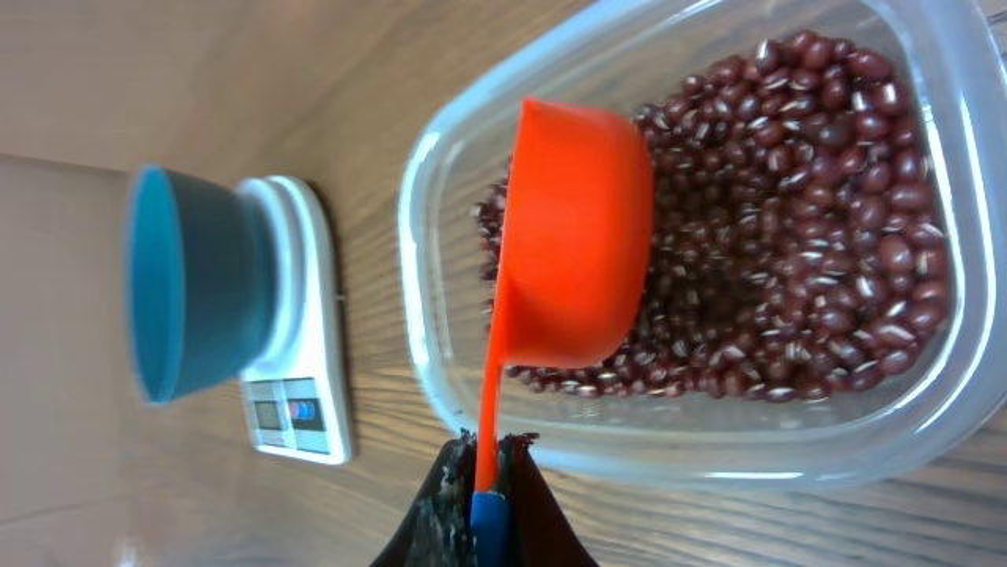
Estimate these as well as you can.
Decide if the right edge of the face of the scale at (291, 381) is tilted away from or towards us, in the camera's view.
Towards
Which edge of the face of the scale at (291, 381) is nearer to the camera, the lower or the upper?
Upper
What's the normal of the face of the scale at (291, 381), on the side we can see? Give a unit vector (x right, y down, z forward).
(-0.68, 0.10, -0.73)
